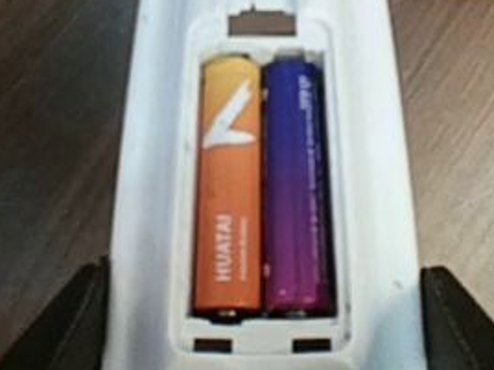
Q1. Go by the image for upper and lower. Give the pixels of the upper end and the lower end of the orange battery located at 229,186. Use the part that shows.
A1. 234,57 and 225,315

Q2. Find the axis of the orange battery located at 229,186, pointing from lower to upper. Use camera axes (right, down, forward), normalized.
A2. x=0.02, y=-0.94, z=0.33

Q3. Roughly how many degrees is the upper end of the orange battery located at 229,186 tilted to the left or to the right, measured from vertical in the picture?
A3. 2 degrees right

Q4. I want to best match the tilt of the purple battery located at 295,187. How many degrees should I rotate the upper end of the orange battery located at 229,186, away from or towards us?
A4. 0 degrees

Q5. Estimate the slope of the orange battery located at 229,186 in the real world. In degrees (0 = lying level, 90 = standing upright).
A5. 24 degrees

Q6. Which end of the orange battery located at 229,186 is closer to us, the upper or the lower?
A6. lower

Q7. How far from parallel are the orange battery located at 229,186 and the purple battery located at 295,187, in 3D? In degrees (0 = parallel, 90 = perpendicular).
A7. 1 degree

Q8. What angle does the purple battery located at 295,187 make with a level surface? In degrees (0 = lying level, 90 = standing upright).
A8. 24 degrees

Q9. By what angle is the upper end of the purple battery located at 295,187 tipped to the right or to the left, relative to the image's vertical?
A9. 2 degrees left

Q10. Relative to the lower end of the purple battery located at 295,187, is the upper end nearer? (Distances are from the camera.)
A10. nope

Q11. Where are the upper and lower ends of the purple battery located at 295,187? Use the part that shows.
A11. 290,59 and 299,315

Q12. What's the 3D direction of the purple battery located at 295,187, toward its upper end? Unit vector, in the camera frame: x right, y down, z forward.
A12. x=0.00, y=-0.94, z=0.33

